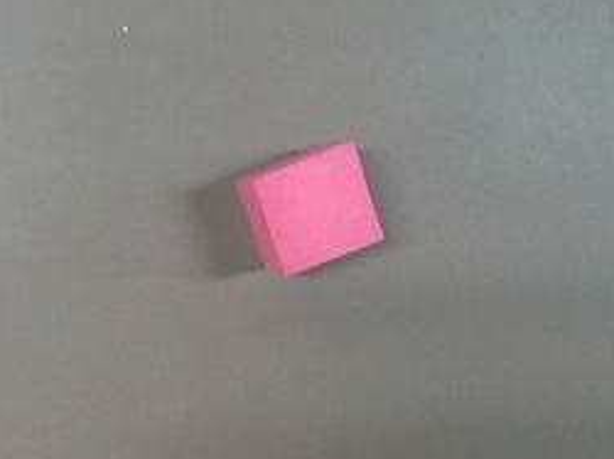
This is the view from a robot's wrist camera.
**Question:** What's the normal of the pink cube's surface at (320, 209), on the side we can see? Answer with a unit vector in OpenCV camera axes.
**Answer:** x=0.21, y=0.05, z=-0.98

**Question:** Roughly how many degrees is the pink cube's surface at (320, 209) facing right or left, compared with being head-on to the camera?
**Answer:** Right by 13 degrees.

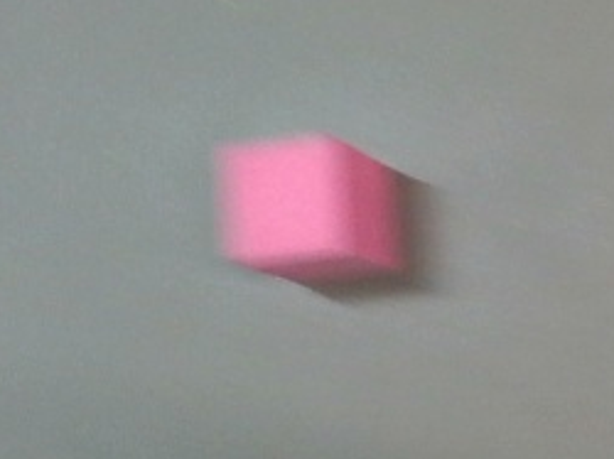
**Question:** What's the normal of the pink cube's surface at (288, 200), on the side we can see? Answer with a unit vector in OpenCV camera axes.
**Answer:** x=-0.50, y=-0.18, z=-0.85

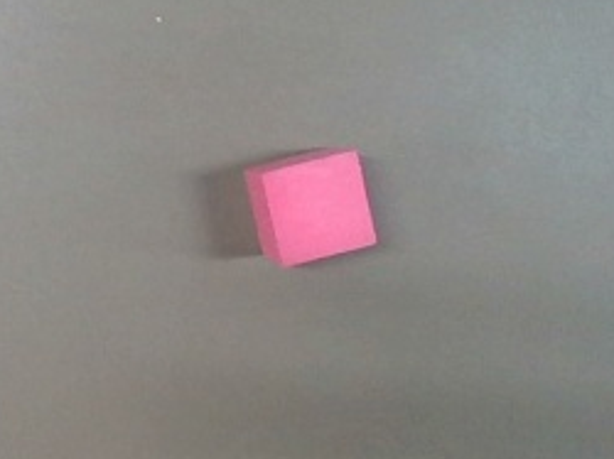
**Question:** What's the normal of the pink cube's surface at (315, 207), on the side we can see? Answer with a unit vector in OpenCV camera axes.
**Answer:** x=0.21, y=0.09, z=-0.97

